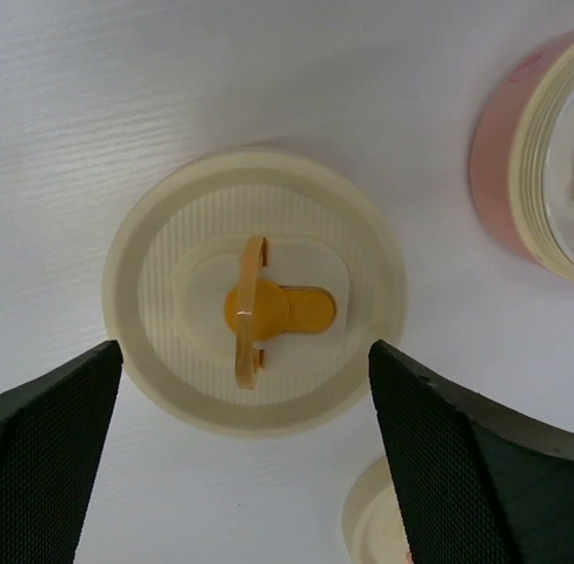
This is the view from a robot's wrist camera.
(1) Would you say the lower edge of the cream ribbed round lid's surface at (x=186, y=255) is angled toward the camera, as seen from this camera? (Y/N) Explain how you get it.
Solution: Normal (right, down, forward): [0.12, 0.28, -0.95]
Result: N
